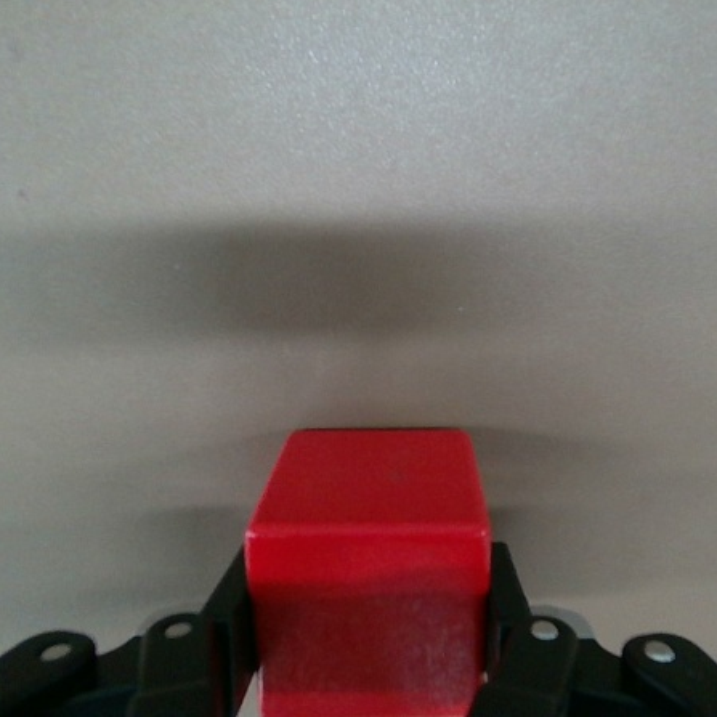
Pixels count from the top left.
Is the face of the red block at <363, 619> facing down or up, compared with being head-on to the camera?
down

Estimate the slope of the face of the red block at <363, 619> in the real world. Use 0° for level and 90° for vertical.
6°

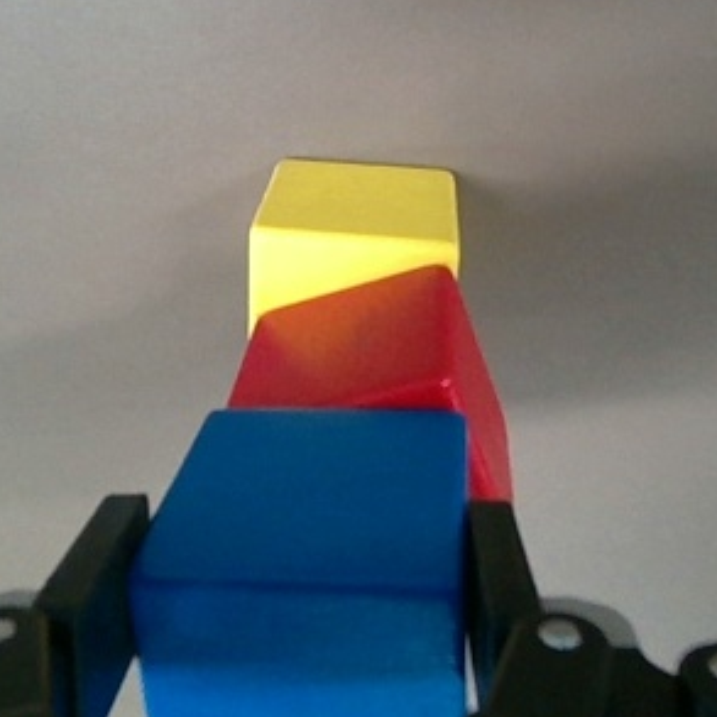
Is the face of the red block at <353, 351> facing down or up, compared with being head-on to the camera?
up

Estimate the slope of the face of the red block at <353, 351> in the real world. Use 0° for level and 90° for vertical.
88°

